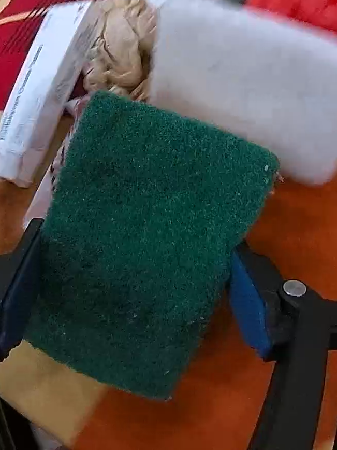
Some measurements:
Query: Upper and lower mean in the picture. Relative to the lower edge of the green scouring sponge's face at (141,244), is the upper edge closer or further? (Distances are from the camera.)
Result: Closer.
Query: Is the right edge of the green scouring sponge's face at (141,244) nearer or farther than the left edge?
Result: Nearer.
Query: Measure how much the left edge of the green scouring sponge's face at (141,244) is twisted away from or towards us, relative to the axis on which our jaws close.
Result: Away by 13°.
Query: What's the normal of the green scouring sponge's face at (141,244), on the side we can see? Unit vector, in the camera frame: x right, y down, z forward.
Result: [-0.08, 0.10, -0.99]
